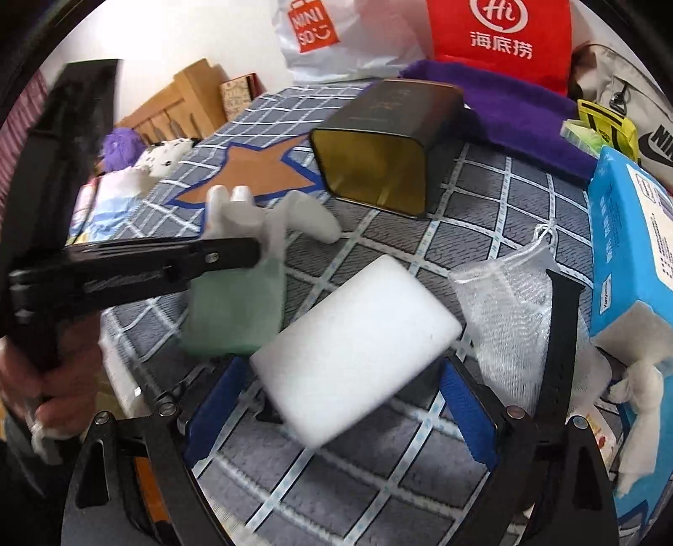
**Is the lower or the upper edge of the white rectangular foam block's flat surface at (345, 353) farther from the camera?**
Upper.

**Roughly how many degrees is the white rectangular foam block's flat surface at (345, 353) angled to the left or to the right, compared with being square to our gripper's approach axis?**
Left by 14 deg.

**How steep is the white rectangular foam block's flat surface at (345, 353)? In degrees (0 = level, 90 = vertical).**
4 deg.

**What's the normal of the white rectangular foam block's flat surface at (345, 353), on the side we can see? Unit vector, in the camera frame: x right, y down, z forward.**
[-0.21, -0.45, -0.87]

